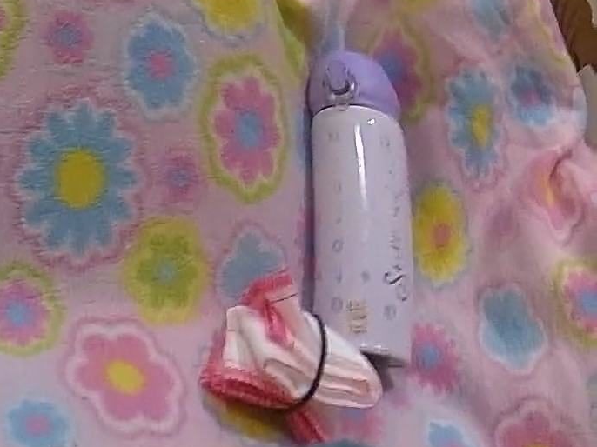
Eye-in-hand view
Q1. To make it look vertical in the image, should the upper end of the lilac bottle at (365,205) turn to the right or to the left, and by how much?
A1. turn it right by 4°

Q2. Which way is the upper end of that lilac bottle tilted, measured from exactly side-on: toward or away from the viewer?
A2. away

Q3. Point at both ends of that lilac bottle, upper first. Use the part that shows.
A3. (344,50) and (367,362)

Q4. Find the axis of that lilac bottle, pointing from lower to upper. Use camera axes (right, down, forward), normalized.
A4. (0.02, -0.94, 0.35)

